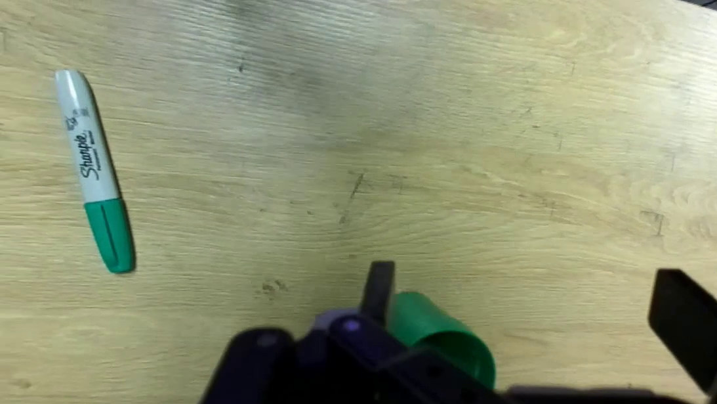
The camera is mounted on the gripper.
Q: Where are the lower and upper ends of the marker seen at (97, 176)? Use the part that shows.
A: (122, 273) and (69, 70)
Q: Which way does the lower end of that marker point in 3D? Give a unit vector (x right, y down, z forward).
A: [0.13, 0.98, 0.15]
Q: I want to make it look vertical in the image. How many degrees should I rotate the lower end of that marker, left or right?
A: Turn it left by 15°.
